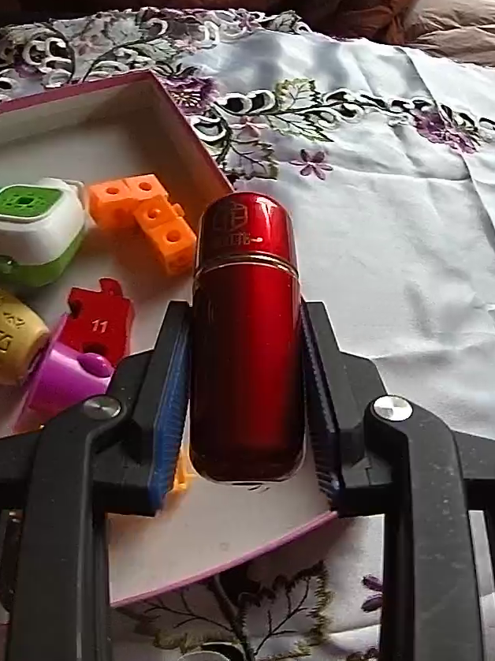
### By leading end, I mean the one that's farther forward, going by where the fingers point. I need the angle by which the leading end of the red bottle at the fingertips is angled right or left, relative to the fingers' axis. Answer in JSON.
{"direction": "none", "degrees": 0}

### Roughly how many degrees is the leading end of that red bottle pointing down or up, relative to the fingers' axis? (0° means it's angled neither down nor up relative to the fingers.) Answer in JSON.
{"direction": "up", "degrees": 36}

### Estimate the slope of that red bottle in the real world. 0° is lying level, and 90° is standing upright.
7 deg.

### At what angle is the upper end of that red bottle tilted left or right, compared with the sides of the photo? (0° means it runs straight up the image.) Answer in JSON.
{"direction": "none", "degrees": 0}

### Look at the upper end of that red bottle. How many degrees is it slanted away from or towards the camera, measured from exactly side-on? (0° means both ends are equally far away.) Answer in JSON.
{"direction": "away", "degrees": 23}

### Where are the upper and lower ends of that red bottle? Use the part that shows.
(244, 192) and (247, 484)

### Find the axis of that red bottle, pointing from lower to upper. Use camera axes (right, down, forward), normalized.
x=-0.01, y=-0.93, z=0.37

